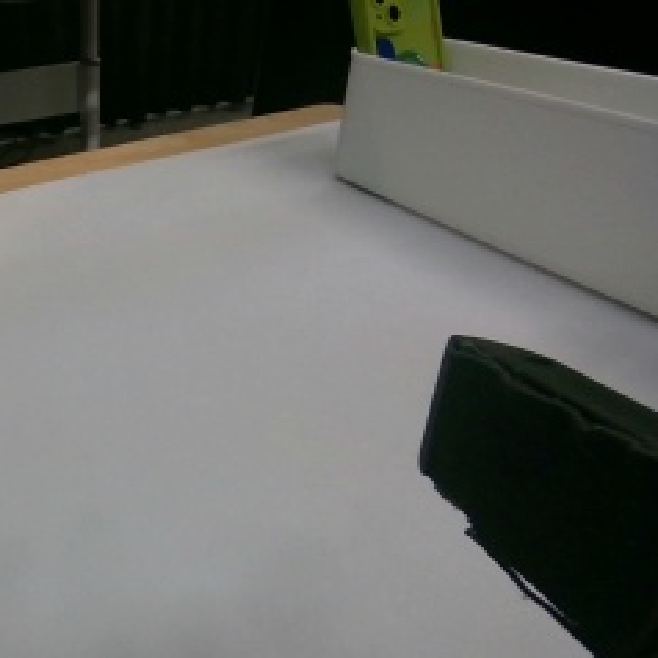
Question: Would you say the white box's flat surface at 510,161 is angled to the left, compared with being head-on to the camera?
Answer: Yes

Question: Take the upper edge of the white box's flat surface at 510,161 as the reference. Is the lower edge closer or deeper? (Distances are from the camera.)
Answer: Deeper

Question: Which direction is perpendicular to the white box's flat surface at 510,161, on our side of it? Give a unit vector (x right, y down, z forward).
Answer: x=-0.69, y=0.31, z=-0.65

